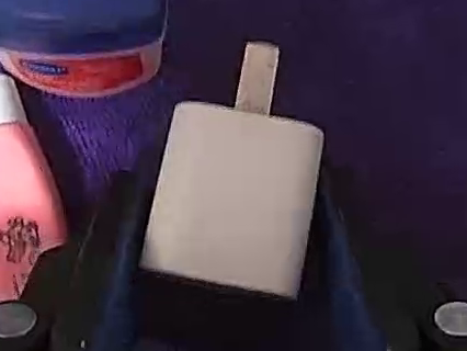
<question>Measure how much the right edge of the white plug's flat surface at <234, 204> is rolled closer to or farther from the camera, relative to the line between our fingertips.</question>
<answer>0 degrees</answer>
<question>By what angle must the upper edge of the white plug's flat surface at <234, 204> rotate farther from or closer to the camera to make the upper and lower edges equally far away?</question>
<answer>turn it closer to the camera by 10 degrees</answer>
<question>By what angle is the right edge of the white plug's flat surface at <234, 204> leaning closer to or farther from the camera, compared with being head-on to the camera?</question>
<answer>farther by 1 degree</answer>
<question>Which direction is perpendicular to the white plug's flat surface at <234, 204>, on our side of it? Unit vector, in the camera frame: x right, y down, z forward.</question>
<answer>(0.01, -0.21, -0.98)</answer>
